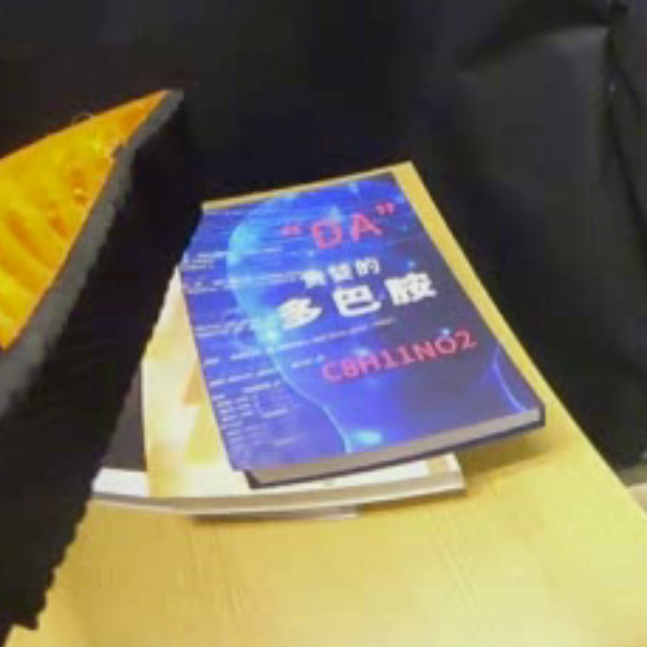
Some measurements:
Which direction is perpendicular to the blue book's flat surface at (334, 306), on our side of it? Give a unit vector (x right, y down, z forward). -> x=-0.20, y=-0.57, z=-0.80
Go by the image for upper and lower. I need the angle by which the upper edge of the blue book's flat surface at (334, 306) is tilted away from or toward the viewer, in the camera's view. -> 37 degrees away
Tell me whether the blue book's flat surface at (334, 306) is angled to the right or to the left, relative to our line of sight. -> left
